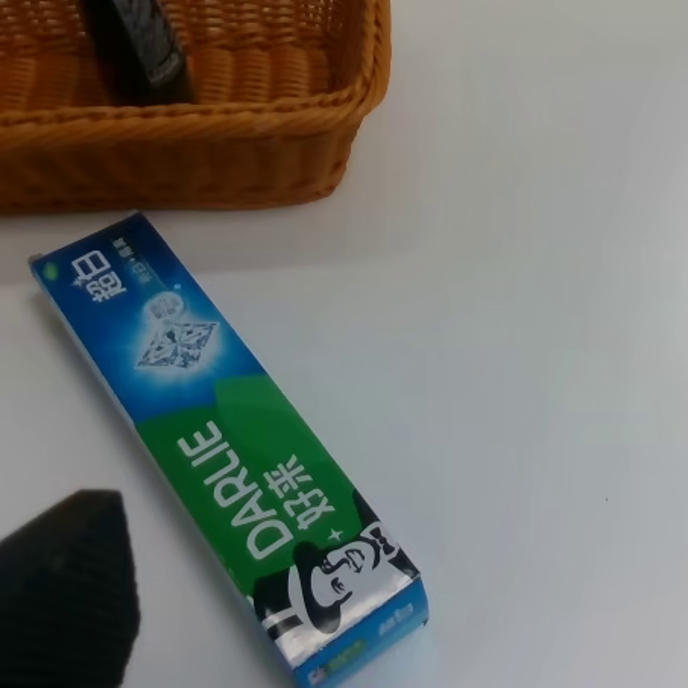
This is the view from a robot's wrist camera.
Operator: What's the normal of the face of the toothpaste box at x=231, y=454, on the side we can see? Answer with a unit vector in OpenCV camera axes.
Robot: x=-0.11, y=-0.59, z=-0.80
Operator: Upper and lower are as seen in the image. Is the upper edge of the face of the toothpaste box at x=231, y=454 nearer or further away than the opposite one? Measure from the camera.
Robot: Further away.
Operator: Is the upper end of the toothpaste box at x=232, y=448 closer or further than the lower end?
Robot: Further.
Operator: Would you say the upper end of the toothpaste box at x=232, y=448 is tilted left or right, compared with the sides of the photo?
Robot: Left.
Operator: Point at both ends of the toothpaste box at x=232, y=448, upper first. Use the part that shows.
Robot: x=83, y=230 and x=376, y=660
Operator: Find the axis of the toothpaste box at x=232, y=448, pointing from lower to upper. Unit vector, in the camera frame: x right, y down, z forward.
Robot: x=-0.53, y=-0.65, z=0.55
